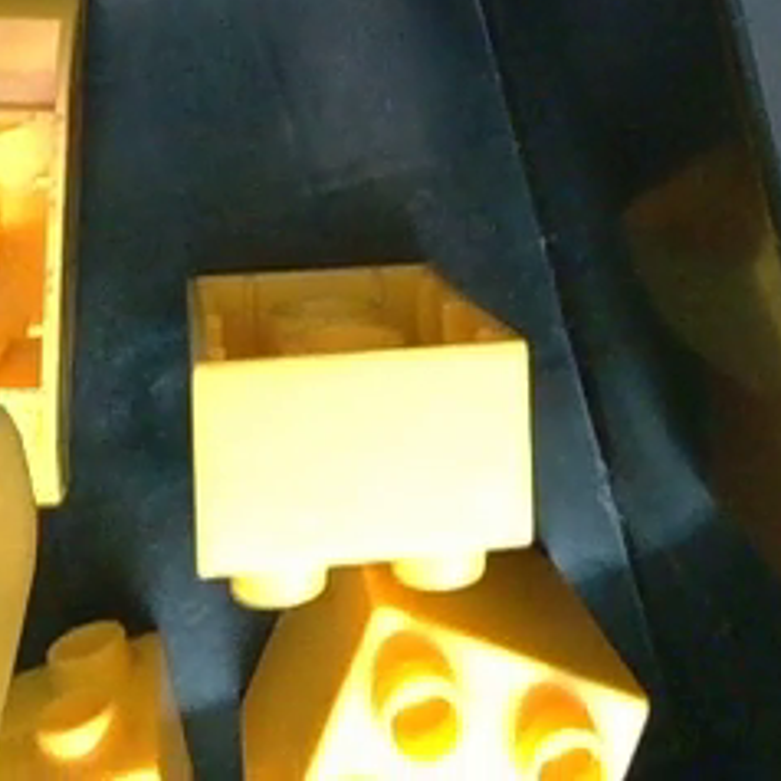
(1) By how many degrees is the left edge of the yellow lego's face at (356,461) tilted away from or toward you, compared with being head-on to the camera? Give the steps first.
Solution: Normal (right, down, forward): x=0.15, y=0.25, z=-0.96
Result: 7° toward me
